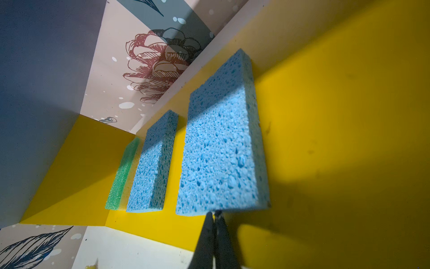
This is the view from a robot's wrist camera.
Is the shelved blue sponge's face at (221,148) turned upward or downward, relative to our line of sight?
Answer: up
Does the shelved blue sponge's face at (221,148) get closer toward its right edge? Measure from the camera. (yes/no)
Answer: yes
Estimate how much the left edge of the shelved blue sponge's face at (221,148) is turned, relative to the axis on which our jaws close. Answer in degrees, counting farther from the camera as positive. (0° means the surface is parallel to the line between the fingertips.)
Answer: 46
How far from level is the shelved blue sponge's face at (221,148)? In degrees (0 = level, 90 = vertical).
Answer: 1°
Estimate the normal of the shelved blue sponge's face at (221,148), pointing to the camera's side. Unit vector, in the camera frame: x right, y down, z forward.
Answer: (-0.71, -0.34, -0.62)
